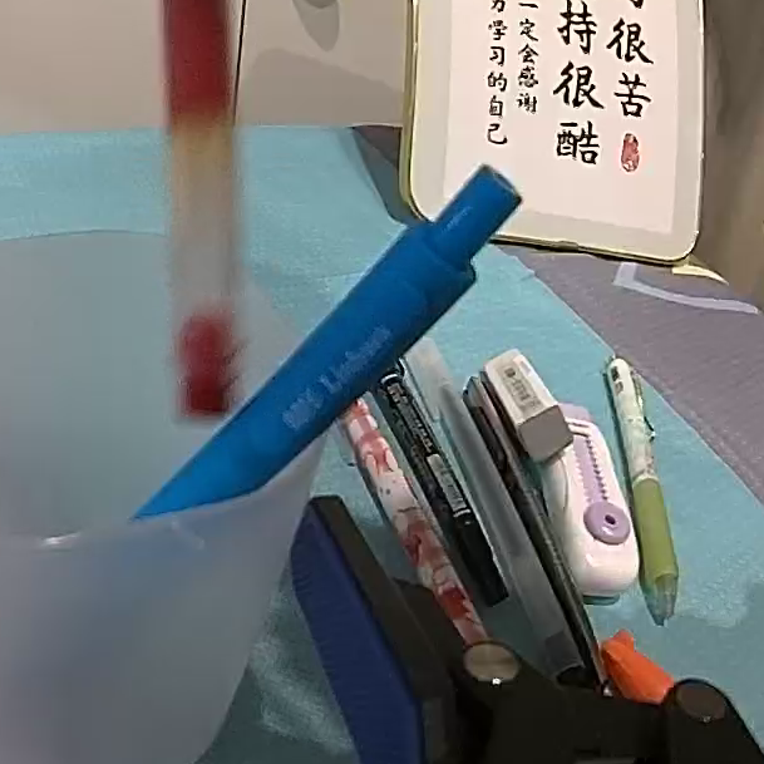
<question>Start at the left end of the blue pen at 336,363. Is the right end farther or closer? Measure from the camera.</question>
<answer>Closer.</answer>
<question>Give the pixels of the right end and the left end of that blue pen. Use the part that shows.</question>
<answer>508,182 and 153,534</answer>
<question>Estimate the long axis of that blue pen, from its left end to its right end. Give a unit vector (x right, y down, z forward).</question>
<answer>x=0.68, y=-0.62, z=-0.40</answer>
